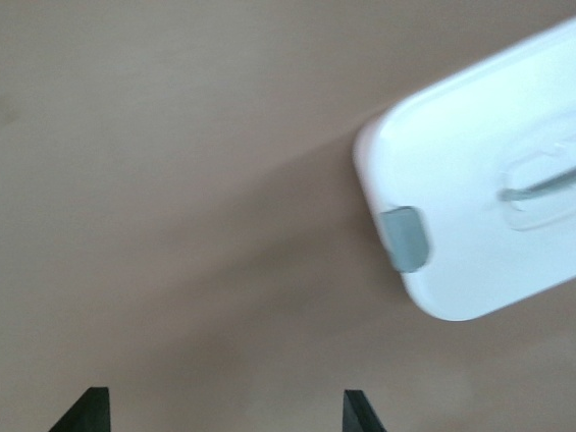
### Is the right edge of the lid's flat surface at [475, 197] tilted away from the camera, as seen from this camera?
yes

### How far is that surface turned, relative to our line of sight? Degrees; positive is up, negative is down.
-14

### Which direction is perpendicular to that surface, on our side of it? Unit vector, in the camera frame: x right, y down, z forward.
[0.13, 0.24, -0.96]

